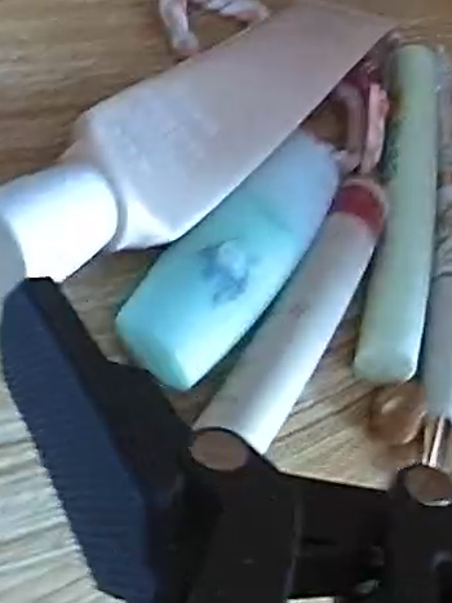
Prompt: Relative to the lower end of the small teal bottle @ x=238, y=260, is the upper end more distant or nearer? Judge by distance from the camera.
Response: More distant.

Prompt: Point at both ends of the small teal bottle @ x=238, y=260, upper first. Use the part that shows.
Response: x=330, y=149 and x=139, y=364

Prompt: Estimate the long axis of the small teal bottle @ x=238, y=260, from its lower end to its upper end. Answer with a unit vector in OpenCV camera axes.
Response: (0.54, -0.57, 0.62)

